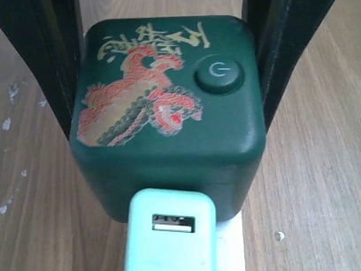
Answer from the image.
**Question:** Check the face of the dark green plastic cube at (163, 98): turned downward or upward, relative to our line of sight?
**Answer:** Up

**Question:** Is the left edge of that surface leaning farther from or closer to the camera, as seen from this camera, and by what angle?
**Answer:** 4° farther

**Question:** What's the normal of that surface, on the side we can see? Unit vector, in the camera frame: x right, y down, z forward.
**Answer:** [-0.01, -0.48, -0.87]

